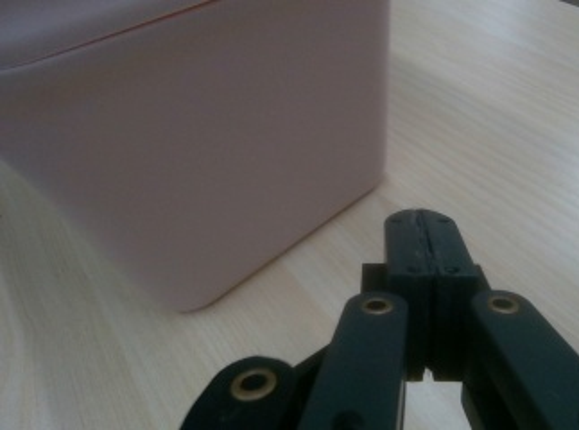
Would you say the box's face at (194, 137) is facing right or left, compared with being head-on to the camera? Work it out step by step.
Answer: Normal (right, down, forward): (0.56, 0.54, -0.63)
Result: Right.
